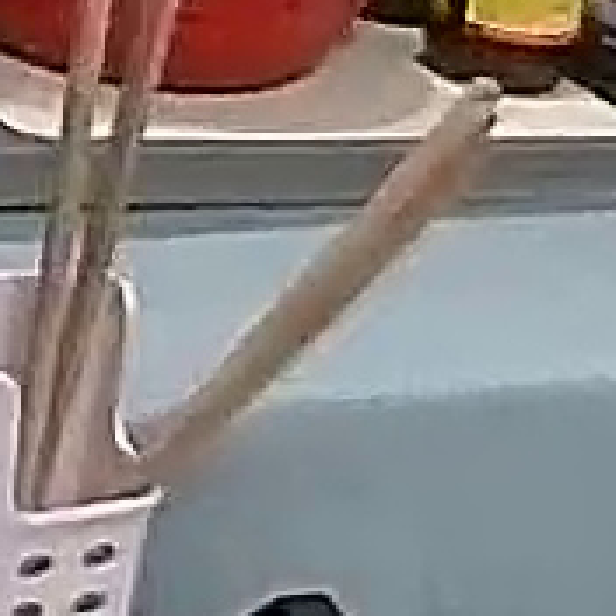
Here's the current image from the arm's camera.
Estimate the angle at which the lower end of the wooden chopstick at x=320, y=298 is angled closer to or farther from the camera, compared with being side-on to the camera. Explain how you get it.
Ends: lower x=132, y=492; upper x=501, y=98
Axis, upper to lower (right, down, forward): [-0.65, 0.67, 0.35]
Result: farther by 20 deg
